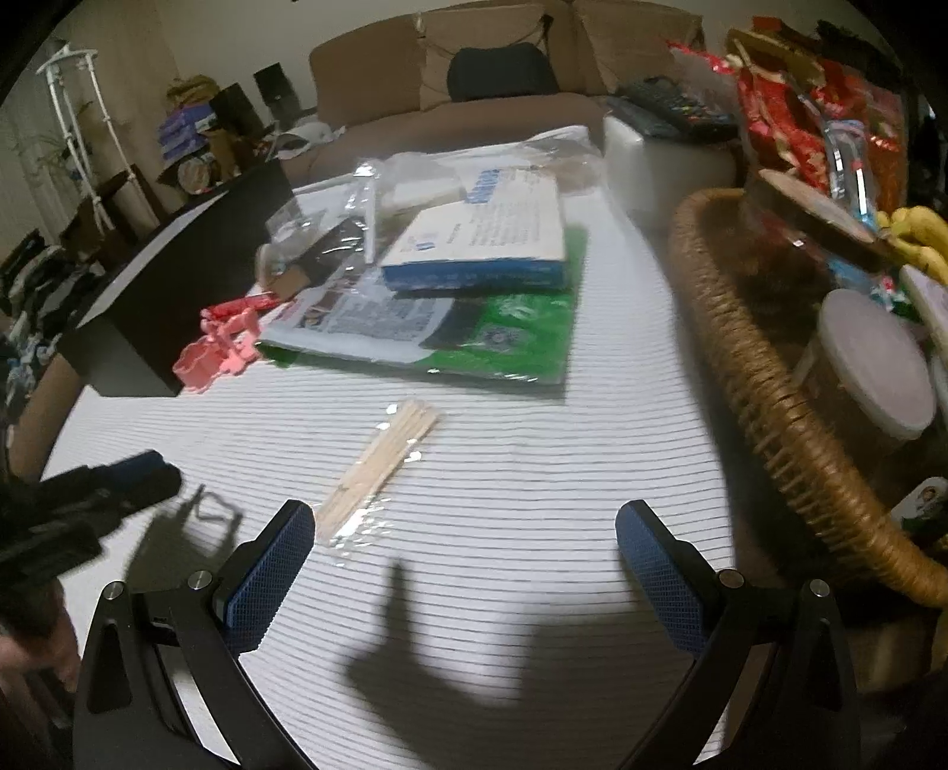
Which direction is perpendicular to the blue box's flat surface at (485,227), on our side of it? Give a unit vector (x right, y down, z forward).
[-0.13, -0.66, -0.74]
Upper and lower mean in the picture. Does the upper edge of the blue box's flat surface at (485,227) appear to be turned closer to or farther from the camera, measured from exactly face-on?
Farther.
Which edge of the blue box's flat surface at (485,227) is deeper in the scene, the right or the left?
Left.
